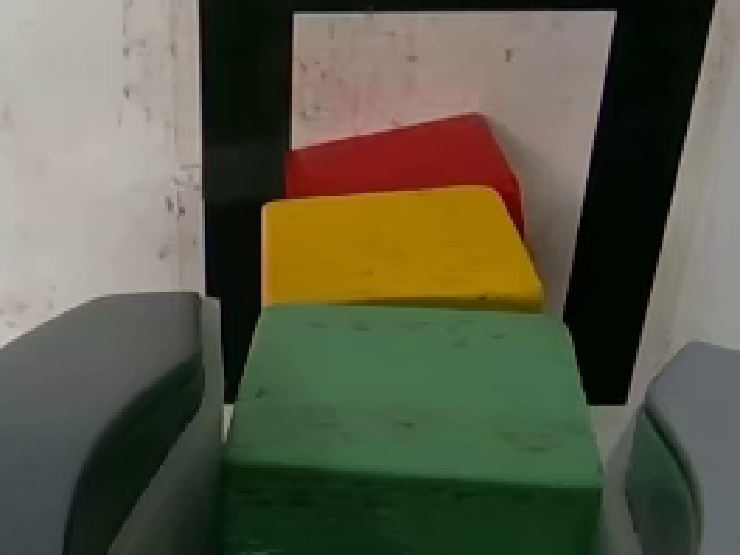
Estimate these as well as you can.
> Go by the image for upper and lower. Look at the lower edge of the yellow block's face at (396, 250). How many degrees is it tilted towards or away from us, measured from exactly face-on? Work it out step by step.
Normal (right, down, forward): (-0.04, -0.85, -0.53)
Result: towards by 59°
